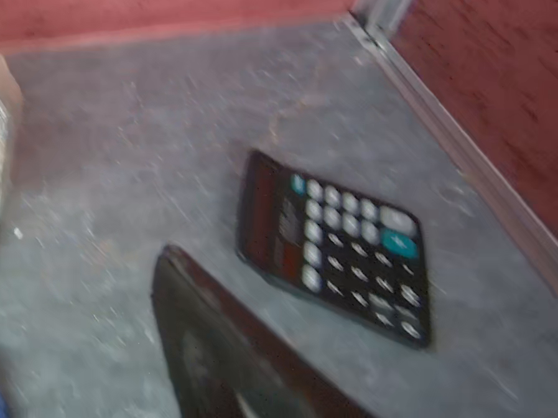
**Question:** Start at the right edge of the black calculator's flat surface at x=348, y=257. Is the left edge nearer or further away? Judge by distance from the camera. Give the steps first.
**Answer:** Normal (right, down, forward): (0.37, -0.41, -0.83)
Result: Nearer

